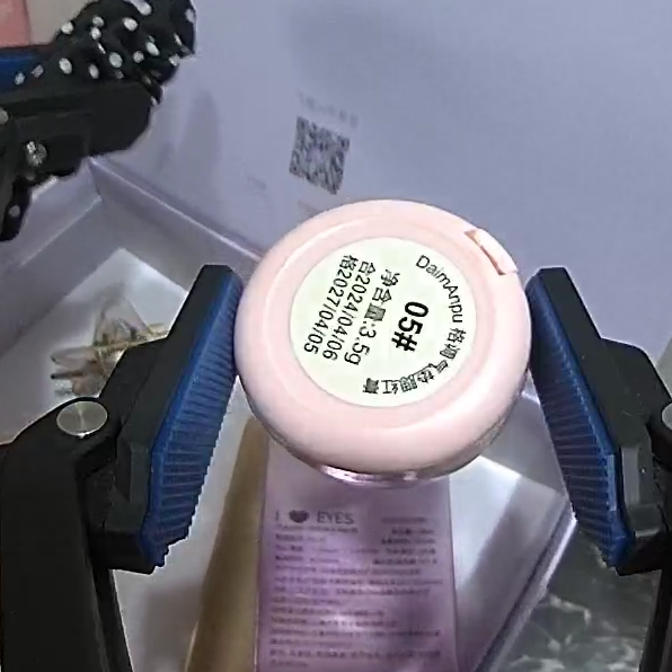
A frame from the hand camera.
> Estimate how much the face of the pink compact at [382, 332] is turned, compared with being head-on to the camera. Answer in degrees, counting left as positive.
3
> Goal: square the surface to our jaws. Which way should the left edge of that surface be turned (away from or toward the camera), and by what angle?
turn it 3 deg toward the camera
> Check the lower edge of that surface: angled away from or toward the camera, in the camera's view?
toward the camera
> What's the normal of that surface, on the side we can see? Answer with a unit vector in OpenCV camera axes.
(-0.11, -0.38, -0.92)
